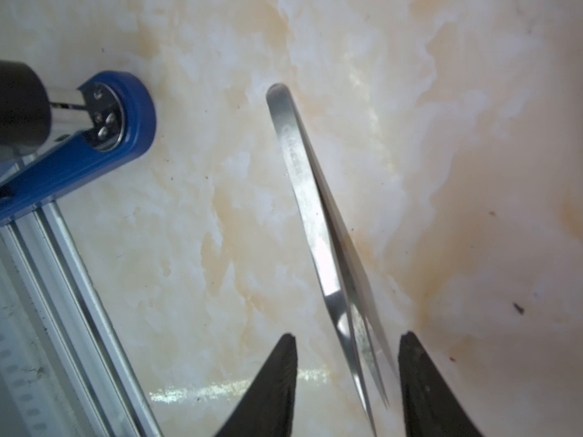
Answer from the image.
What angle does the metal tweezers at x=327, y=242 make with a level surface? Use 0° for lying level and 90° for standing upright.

0 deg

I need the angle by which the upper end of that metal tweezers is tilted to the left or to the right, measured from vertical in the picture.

left by 19 deg

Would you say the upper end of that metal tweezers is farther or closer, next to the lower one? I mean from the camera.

closer

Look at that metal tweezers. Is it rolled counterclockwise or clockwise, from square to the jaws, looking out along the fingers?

CCW

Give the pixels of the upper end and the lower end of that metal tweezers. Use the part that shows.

x=274, y=84 and x=390, y=427

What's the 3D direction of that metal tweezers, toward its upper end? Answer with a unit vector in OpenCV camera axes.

x=-0.35, y=-0.93, z=-0.09

